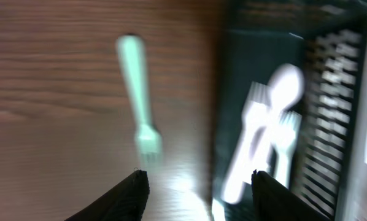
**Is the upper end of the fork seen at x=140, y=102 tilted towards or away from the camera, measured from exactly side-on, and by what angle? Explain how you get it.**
Ends: upper x=126, y=35; lower x=153, y=166
Axis, lower to upper (right, down, forward): x=-0.16, y=-0.97, z=-0.17
Result: towards the camera by 6°

